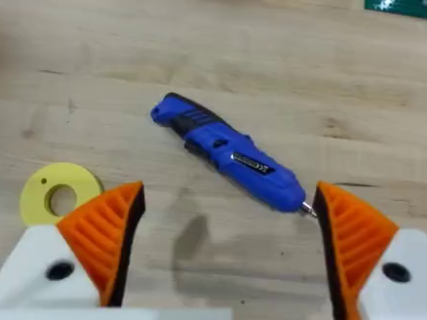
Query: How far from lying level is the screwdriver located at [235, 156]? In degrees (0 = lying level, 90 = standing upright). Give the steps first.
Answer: Ends: left [159, 98]; right [311, 214]
Axis, right to left (right, down, forward): [-0.78, -0.61, 0.16]
Up: [0.05, -0.24, -0.97]
Result: 2°
